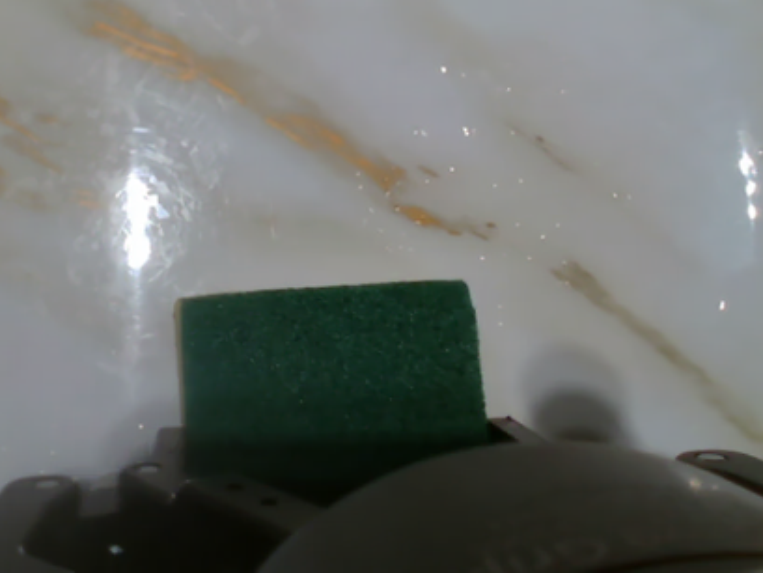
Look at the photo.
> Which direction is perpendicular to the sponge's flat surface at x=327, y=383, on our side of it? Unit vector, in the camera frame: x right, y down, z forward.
x=0.21, y=-0.20, z=-0.96
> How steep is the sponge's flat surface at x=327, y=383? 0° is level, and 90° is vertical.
8°
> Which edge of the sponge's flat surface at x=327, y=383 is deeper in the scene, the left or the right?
right
